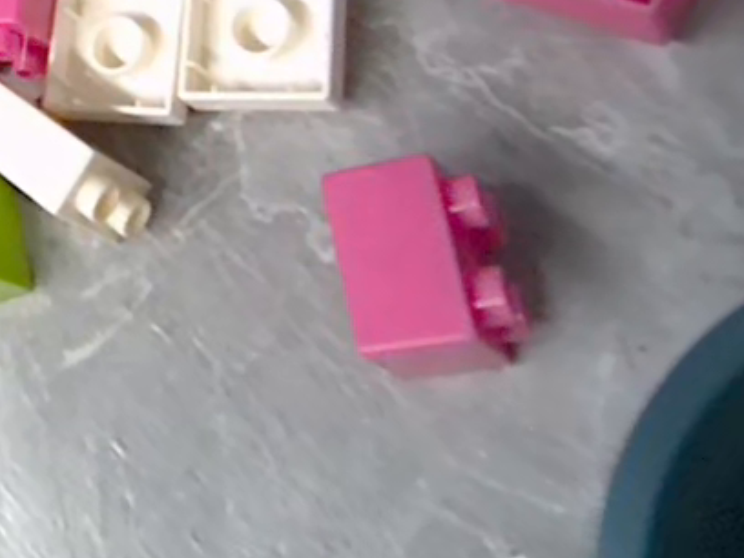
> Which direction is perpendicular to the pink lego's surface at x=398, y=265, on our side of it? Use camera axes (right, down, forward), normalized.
(-0.26, -0.16, -0.95)
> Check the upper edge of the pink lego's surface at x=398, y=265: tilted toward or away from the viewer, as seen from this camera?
away
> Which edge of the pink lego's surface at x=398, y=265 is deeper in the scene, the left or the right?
left
